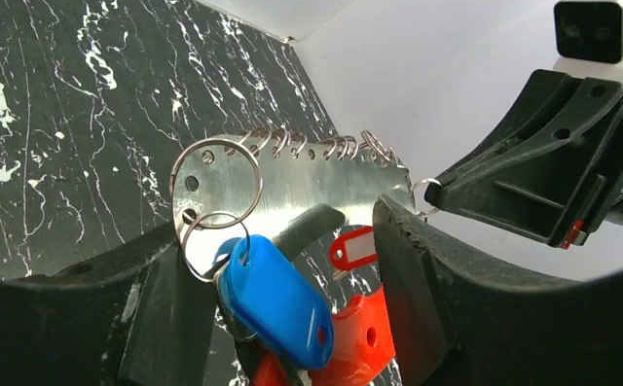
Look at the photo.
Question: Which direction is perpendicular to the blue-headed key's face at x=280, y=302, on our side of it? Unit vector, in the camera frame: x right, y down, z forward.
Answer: [0.73, -0.28, -0.62]

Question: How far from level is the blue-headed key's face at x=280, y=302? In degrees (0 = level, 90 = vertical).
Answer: 14°

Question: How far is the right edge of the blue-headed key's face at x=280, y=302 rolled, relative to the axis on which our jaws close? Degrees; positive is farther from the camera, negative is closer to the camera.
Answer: 47

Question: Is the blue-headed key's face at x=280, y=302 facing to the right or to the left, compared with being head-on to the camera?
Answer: Right

